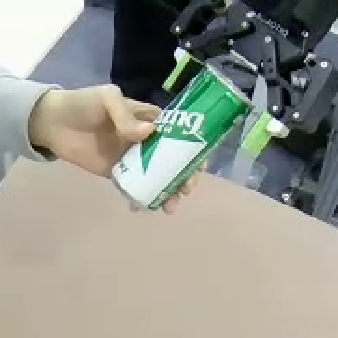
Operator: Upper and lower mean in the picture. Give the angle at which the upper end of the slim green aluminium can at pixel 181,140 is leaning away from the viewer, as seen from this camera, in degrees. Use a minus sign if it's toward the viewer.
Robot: -7
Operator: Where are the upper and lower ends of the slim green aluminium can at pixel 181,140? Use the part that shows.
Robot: 233,84 and 128,198
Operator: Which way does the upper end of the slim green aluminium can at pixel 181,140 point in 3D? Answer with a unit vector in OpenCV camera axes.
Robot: [0.67, -0.72, -0.16]
